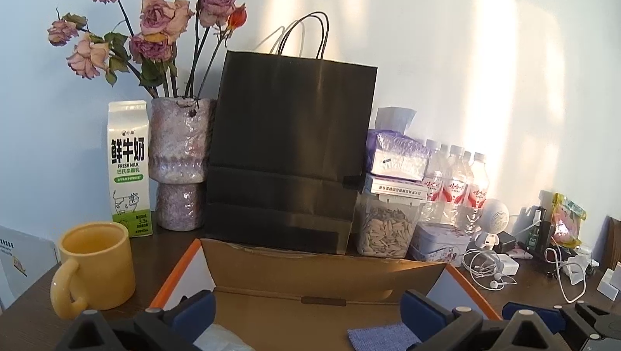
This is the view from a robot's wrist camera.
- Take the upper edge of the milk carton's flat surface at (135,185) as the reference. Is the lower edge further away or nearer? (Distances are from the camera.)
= further away
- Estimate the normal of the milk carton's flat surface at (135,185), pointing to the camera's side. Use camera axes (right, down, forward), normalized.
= x=0.63, y=0.22, z=-0.74
